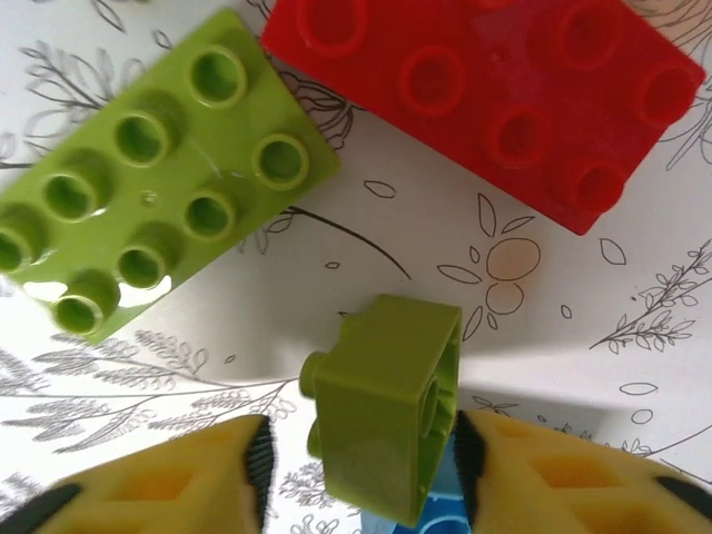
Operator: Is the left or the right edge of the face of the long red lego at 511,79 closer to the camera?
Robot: left
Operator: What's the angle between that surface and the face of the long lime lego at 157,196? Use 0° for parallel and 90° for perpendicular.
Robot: 0°
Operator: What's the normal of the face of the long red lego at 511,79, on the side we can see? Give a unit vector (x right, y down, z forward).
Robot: [0.07, 0.40, -0.92]
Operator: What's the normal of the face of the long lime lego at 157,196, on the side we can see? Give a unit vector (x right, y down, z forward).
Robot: [0.07, 0.40, -0.91]
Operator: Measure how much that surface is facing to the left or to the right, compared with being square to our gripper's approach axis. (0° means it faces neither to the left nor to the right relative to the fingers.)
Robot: right by 4°
